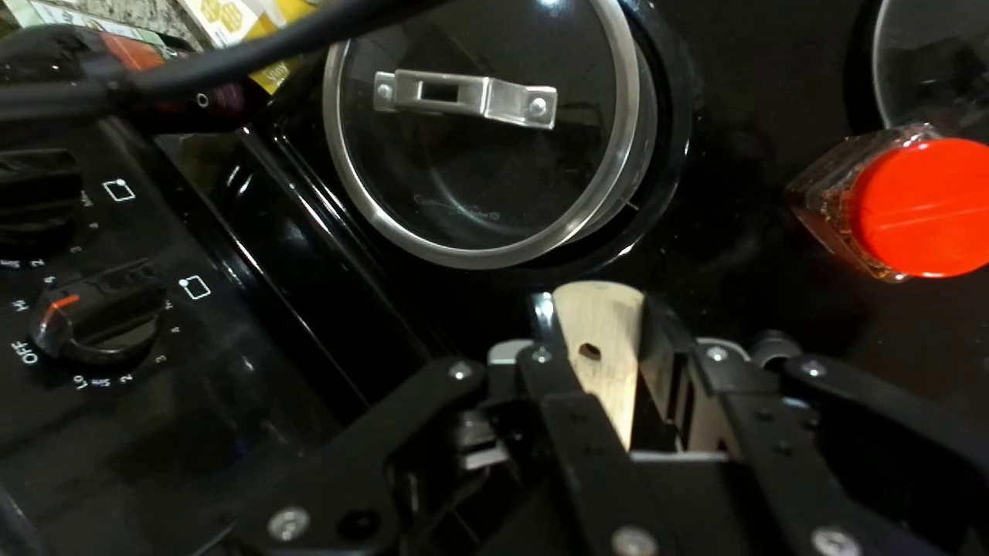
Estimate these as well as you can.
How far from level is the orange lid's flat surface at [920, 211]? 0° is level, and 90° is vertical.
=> 2 deg.
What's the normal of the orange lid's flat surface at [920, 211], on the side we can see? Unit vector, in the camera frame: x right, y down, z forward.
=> x=-0.33, y=0.17, z=-0.93
